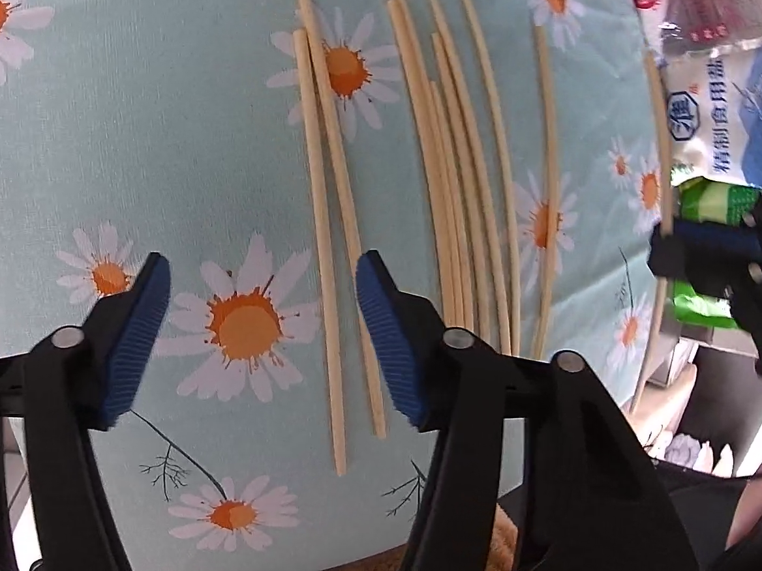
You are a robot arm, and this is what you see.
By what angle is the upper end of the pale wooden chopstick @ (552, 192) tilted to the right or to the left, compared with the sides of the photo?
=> 0 deg
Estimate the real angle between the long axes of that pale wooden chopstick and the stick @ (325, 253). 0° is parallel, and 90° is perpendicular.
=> 7 deg
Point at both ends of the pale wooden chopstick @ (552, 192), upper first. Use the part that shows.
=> (537, 24) and (535, 359)
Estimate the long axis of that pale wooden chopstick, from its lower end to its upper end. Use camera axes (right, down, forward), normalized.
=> (0.03, -0.97, -0.24)
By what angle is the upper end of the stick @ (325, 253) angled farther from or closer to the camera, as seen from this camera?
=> closer to the camera by 17 deg
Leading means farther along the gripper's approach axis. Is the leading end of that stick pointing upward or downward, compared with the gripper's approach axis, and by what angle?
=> upward by 72 deg
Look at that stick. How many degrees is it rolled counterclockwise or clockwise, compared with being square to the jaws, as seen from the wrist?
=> counterclockwise by 7 deg
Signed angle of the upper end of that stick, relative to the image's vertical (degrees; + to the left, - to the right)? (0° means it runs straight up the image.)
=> 5
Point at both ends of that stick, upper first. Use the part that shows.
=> (299, 29) and (340, 475)
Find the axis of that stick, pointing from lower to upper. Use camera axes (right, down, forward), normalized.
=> (-0.07, -0.95, -0.30)
